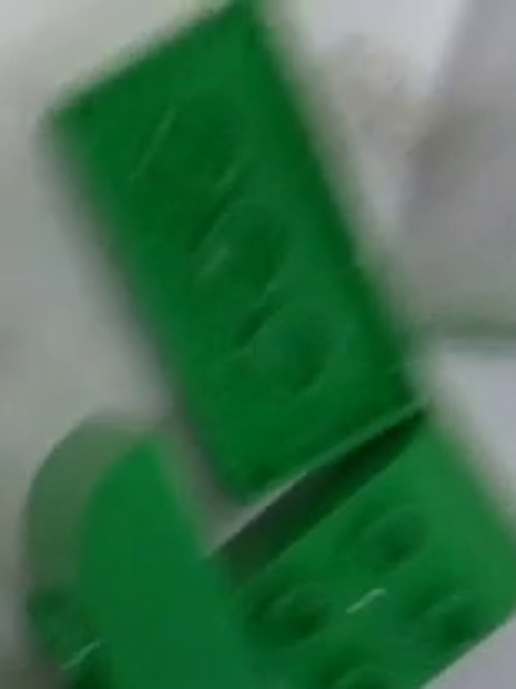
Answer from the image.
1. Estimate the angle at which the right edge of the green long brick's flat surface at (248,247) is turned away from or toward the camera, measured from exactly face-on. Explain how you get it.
Normal (right, down, forward): [0.33, 0.02, -0.94]
Result: away by 19 degrees
